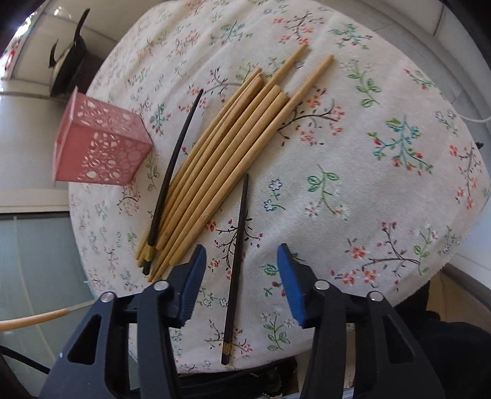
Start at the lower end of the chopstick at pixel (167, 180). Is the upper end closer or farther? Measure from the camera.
closer
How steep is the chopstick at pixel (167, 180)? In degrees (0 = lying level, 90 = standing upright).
2 deg
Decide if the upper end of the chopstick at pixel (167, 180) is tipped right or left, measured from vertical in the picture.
right
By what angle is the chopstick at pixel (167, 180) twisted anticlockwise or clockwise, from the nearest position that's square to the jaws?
clockwise by 20 deg
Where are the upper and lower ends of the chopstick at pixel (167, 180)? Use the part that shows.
(202, 89) and (145, 275)
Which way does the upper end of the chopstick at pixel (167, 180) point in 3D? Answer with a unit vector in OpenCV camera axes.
x=0.34, y=-0.94, z=-0.10
